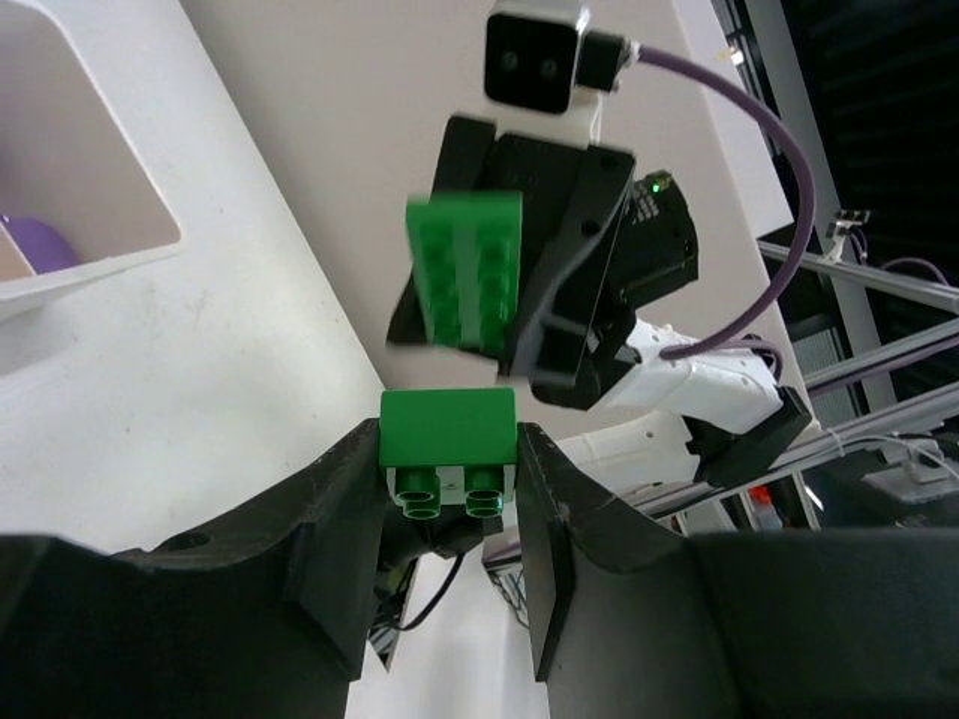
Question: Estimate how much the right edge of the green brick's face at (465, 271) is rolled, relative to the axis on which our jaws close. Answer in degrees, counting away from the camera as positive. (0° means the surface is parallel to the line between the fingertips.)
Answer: -3

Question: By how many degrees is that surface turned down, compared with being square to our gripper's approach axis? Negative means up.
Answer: 6

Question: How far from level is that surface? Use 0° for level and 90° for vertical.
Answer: 75°

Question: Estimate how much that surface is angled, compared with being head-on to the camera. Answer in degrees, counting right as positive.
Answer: -5

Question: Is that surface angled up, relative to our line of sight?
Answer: no

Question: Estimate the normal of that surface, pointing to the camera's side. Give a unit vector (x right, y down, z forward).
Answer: x=-0.05, y=0.83, z=-0.56

